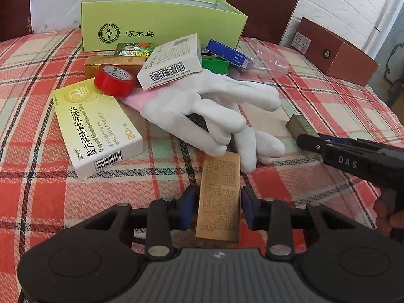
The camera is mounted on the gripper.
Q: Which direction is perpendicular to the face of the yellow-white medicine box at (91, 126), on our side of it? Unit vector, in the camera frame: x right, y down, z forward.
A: [0.22, -0.63, -0.74]
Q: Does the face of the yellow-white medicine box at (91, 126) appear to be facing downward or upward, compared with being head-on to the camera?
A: Up.
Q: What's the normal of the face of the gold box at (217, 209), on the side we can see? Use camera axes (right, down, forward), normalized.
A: [0.07, -0.67, -0.74]
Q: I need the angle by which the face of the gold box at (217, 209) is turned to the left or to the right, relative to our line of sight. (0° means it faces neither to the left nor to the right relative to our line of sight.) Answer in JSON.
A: {"direction": "right", "degrees": 8}
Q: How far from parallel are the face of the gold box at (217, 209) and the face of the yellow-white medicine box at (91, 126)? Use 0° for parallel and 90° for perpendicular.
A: 9 degrees.
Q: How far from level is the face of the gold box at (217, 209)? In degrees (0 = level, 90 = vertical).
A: 9 degrees.
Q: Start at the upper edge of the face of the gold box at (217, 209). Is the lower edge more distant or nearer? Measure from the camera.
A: Nearer.
